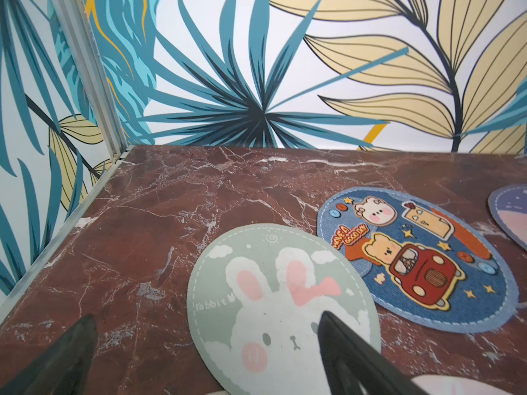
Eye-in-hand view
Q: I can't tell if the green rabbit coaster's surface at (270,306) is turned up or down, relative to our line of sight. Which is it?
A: up
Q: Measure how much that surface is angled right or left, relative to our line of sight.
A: 9° right
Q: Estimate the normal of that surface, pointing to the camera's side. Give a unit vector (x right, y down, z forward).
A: x=0.10, y=-0.75, z=-0.65
